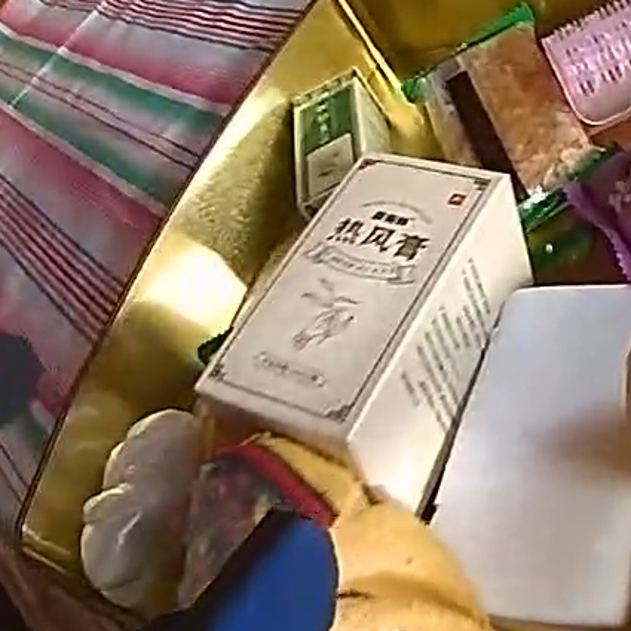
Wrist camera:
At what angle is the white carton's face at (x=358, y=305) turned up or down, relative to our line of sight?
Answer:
42° up
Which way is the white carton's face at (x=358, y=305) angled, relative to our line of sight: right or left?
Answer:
left
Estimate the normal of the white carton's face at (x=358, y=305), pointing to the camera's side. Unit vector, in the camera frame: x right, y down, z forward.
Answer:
[-0.31, -0.63, -0.71]
